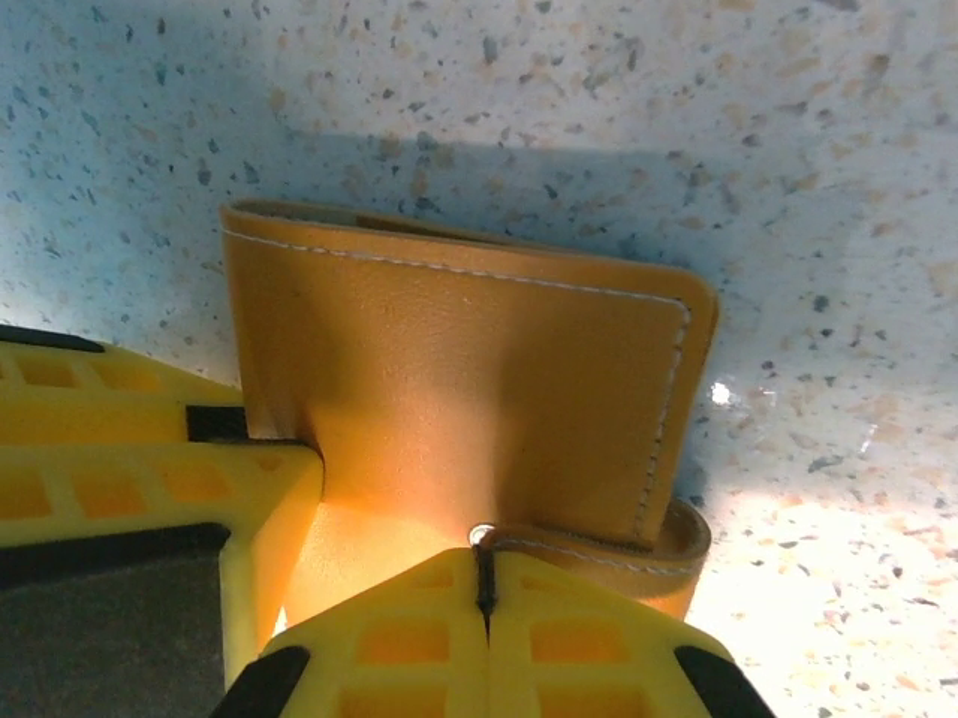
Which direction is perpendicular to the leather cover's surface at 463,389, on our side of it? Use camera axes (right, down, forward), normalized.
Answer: [-0.30, 0.44, -0.85]
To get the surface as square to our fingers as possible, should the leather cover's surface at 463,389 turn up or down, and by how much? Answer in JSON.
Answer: {"turn": "up", "degrees": 1}
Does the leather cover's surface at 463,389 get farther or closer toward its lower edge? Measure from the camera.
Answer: Farther
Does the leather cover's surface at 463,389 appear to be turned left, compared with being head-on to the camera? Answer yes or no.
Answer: Yes
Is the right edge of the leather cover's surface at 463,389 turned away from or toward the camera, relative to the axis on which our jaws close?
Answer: Toward
